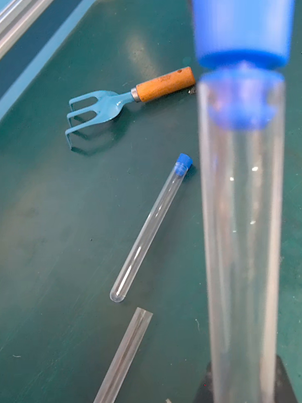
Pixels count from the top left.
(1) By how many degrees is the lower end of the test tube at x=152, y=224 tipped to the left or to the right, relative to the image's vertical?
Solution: Left by 27°.
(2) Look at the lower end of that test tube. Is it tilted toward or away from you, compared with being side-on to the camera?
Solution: Toward.
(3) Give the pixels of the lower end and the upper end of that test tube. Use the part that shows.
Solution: x=113, y=301 and x=187, y=155
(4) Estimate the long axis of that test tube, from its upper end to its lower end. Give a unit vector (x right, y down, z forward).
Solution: (-0.45, 0.85, -0.28)
